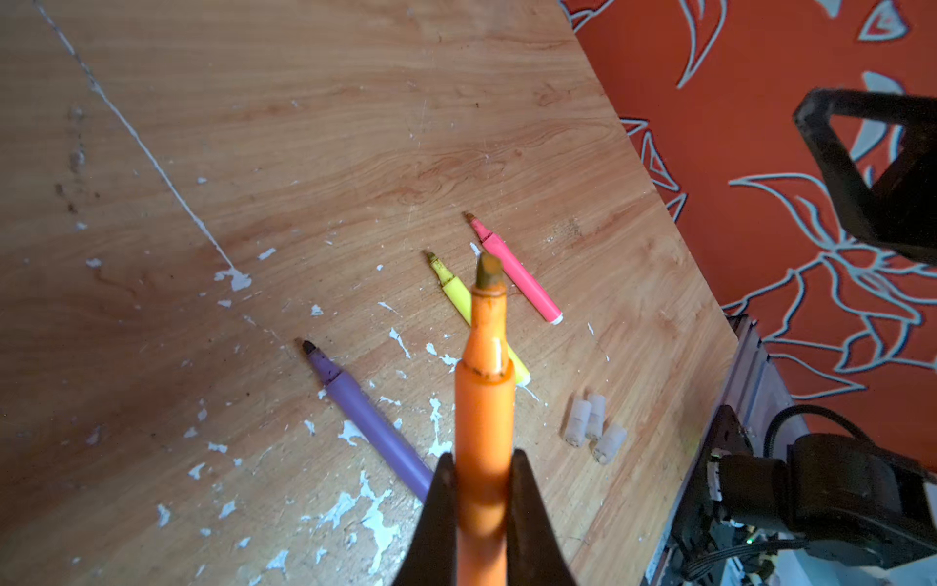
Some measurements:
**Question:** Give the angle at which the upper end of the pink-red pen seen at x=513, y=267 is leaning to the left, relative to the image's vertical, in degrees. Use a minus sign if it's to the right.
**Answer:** 40

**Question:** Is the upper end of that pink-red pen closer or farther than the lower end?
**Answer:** closer

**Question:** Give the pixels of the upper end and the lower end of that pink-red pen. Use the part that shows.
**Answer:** x=467, y=212 and x=559, y=323

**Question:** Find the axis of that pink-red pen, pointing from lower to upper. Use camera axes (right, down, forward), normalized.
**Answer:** (-0.67, -0.72, -0.16)

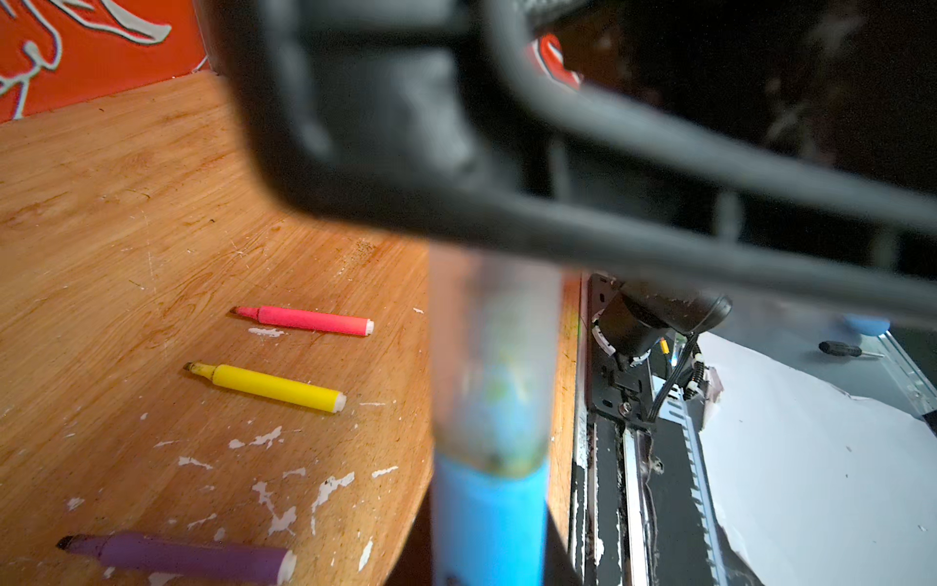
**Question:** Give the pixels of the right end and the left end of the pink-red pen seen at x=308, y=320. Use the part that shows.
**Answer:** x=372, y=329 and x=232, y=311

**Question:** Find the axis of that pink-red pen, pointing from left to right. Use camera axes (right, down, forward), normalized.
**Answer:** (0.98, 0.14, 0.17)

